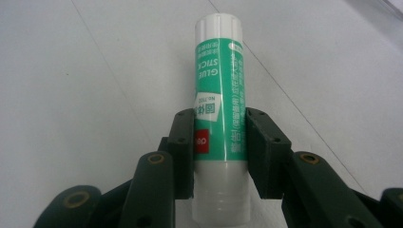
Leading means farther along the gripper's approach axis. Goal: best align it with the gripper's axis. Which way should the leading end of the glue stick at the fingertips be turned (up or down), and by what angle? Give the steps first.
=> Ends: upper (218, 13); lower (222, 226)
Axis, lower to upper (right, down, forward): x=0.00, y=-0.98, z=0.20
Fingers: x=-0.01, y=-0.31, z=0.95
Result: Turn it 61 deg down
